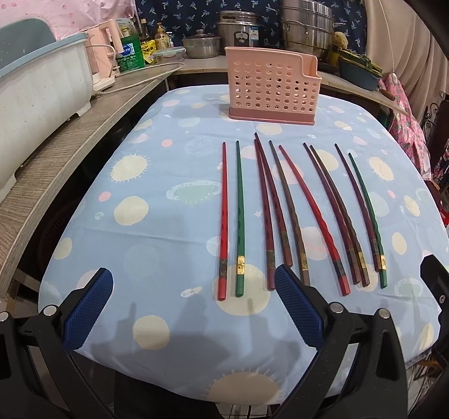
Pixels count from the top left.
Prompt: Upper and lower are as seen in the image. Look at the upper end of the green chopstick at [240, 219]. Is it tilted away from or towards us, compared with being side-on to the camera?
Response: away

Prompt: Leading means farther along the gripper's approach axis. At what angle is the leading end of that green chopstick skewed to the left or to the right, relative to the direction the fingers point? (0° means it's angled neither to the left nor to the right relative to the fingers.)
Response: right by 10°

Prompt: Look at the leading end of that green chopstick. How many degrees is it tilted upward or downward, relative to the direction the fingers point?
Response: up by 37°

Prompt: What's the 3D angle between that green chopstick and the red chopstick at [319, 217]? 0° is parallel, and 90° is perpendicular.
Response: 10°

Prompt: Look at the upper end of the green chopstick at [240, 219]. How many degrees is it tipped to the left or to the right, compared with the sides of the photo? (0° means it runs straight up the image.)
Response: left by 1°

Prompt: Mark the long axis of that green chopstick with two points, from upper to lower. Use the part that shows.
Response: [237, 140] and [239, 297]

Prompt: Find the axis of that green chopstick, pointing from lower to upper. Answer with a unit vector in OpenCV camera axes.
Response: (0.03, -0.78, 0.62)

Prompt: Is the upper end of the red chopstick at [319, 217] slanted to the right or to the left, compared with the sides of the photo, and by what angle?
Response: left by 24°

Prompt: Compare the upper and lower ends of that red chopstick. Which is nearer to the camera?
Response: lower

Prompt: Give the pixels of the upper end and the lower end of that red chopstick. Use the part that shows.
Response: [279, 145] and [347, 294]

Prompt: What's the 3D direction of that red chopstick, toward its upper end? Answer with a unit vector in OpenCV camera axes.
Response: (-0.15, -0.78, 0.61)

